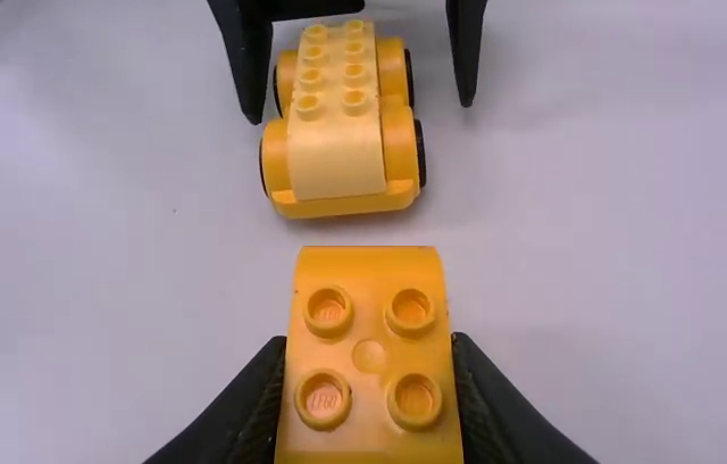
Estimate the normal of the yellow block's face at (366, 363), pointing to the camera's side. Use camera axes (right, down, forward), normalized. [-0.04, -0.50, -0.86]
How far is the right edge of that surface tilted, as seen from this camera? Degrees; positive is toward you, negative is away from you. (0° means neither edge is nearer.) 2
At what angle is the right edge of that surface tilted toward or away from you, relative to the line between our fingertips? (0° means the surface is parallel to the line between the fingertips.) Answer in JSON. {"direction": "toward", "degrees": 1}
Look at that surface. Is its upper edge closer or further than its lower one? Further
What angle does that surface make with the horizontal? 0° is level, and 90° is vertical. 7 degrees
